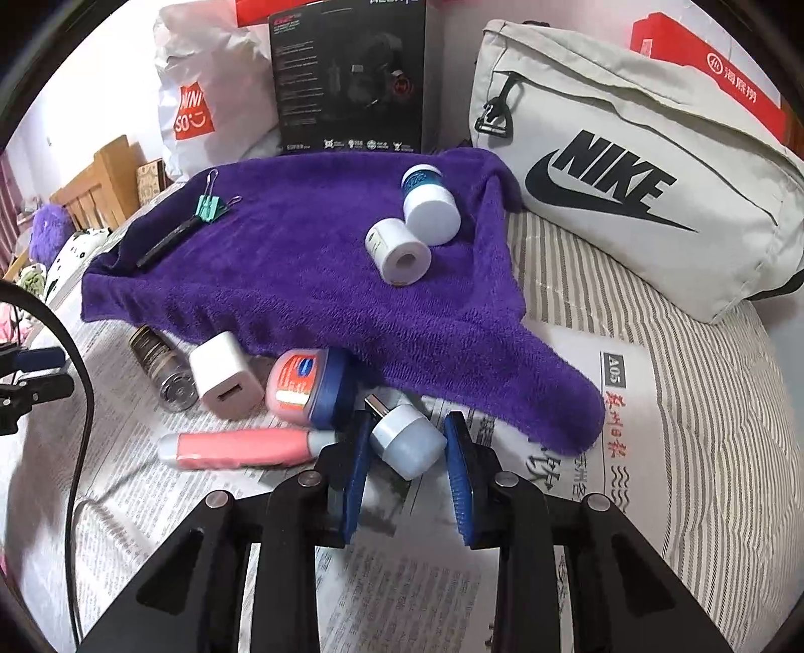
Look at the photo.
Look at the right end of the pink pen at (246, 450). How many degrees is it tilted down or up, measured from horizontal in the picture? 4 degrees up.
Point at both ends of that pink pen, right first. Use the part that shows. (336, 441) and (158, 452)
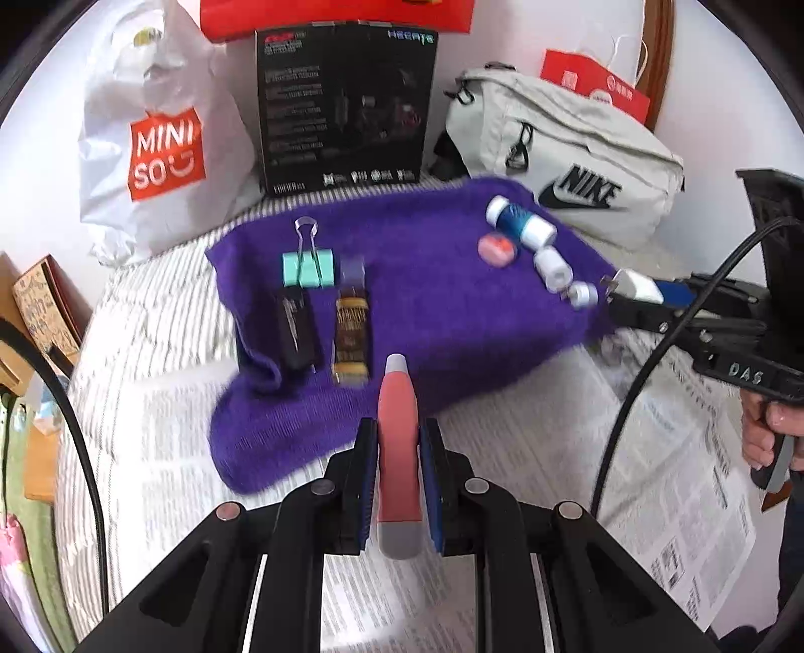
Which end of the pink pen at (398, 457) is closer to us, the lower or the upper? The lower end.
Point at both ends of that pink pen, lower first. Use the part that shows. (399, 559) and (396, 354)
